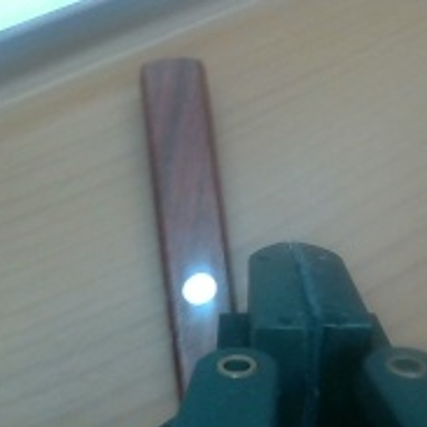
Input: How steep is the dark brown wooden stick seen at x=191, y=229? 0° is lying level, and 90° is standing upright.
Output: 5°
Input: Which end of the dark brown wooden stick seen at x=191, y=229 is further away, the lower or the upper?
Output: upper
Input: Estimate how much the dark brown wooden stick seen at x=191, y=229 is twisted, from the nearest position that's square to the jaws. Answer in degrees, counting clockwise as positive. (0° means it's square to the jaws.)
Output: -7
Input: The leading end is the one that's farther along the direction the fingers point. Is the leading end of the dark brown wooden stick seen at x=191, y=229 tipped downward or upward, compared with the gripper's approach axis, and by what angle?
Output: 56° up
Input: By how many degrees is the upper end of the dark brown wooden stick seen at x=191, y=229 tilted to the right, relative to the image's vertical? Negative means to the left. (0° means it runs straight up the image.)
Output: -5
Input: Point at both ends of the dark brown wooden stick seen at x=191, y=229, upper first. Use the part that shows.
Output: x=177, y=58 and x=204, y=390
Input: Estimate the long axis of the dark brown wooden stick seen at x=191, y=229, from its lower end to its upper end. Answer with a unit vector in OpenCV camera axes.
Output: x=-0.08, y=-0.92, z=0.39
